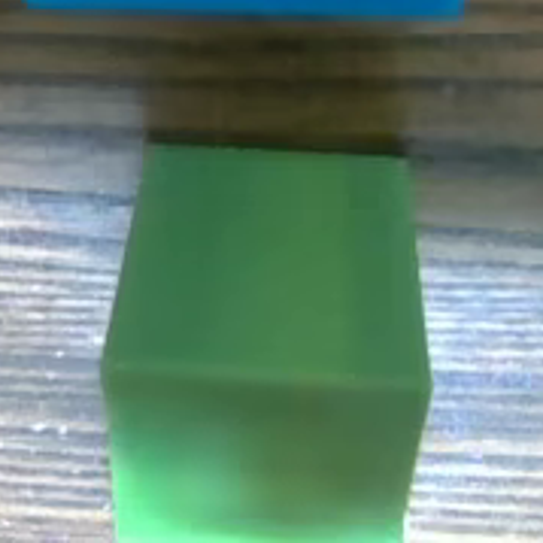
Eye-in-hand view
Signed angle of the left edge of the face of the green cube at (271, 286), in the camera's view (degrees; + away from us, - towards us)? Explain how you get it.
Normal (right, down, forward): x=0.03, y=-0.66, z=-0.75
Result: -2

